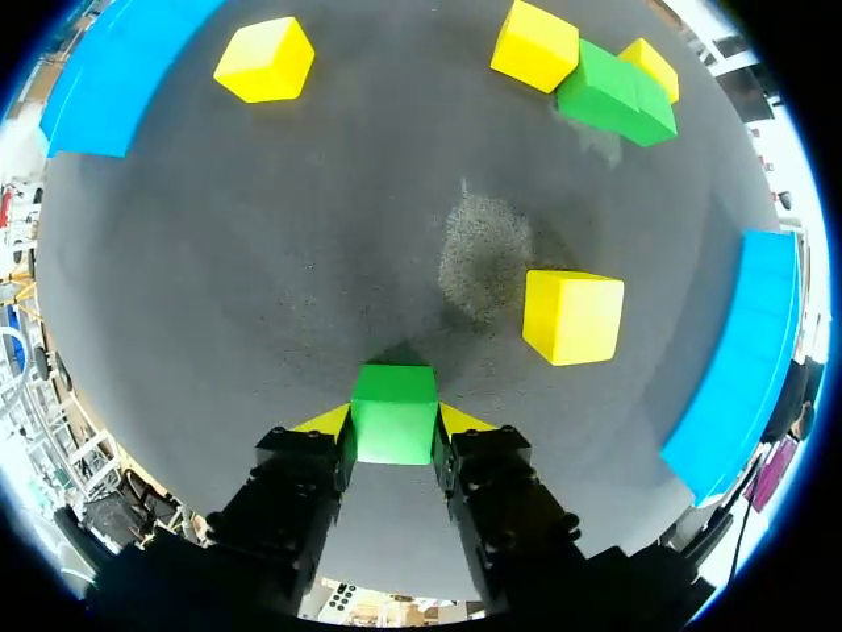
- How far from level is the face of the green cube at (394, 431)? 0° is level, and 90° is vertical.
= 3°
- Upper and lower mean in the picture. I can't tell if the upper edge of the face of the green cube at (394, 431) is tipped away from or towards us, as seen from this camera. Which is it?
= towards
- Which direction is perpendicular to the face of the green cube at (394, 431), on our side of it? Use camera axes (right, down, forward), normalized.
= x=0.01, y=0.21, z=-0.98
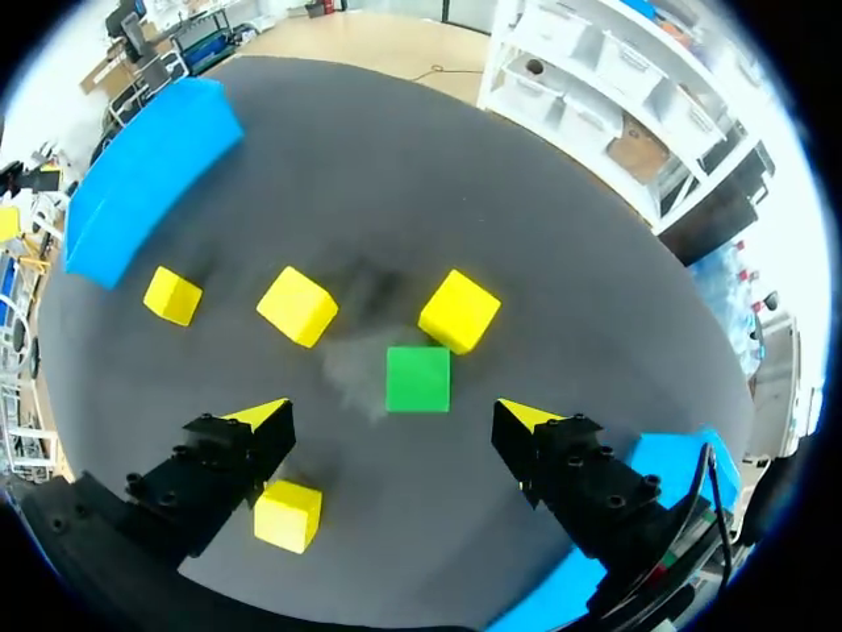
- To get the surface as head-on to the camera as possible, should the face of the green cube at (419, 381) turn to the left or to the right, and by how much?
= turn it left by 3°
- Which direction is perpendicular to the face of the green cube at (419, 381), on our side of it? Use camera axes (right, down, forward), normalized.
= x=0.05, y=-0.21, z=-0.98
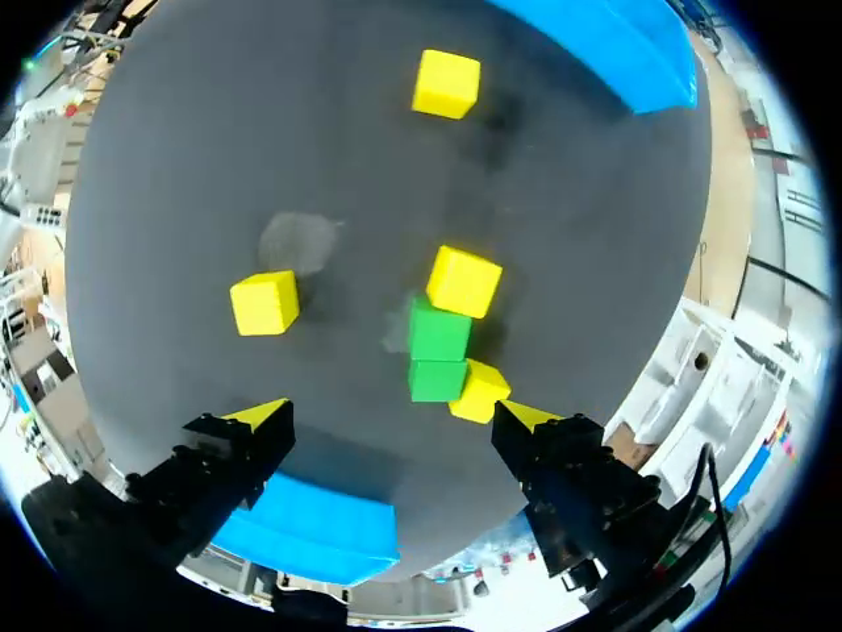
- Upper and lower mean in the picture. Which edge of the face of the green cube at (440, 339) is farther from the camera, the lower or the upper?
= lower
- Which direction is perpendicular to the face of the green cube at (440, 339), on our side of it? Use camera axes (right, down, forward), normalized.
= x=-0.01, y=0.31, z=-0.95
